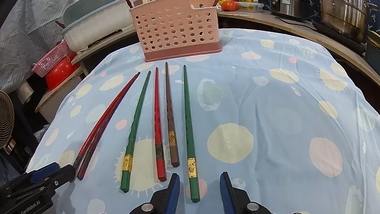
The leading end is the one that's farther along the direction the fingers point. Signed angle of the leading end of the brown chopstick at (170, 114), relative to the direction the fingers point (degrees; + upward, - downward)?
36
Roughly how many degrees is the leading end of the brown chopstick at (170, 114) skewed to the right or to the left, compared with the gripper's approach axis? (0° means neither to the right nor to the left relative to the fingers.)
14° left
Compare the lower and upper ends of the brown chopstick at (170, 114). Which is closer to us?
lower
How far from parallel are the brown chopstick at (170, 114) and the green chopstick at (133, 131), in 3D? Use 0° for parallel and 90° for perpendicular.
4°
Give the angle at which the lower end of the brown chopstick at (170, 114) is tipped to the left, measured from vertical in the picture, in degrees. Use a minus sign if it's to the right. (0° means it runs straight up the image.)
-5
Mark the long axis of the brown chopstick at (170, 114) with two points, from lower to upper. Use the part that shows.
(175, 167) and (166, 62)
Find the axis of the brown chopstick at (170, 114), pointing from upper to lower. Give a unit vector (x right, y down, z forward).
x=0.15, y=0.61, z=-0.78
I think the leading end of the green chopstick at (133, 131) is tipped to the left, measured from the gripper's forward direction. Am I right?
yes
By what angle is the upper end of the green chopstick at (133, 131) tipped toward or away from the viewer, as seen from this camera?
50° away
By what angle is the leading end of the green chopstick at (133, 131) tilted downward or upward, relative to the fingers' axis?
36° up
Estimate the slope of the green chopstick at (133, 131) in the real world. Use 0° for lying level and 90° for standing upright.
1°
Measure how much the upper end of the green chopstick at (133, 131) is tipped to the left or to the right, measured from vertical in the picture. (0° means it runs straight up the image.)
12° right
